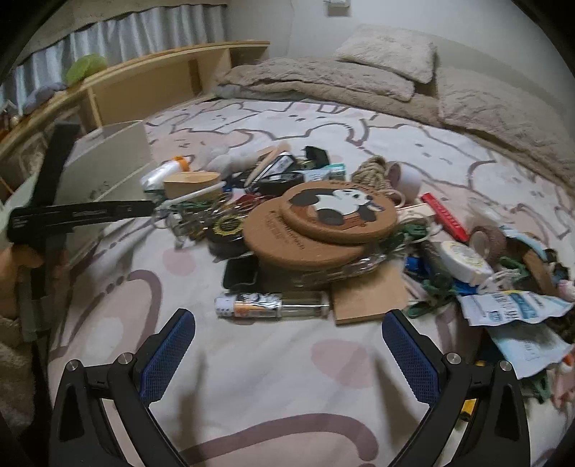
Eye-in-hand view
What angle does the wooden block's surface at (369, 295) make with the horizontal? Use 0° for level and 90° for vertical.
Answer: 4 degrees
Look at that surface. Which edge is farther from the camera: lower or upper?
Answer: upper
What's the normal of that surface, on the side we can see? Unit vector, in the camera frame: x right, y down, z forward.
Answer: x=-0.13, y=-0.71, z=-0.69
